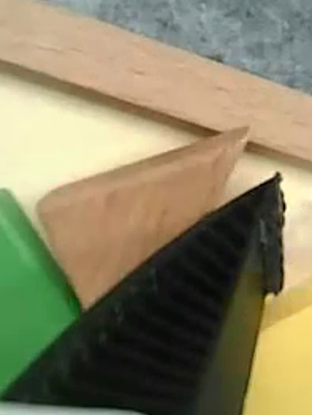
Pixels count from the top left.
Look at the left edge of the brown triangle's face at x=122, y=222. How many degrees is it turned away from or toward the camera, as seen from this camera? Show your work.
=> Normal (right, down, forward): (-0.03, 0.24, -0.97)
Result: 4 degrees away
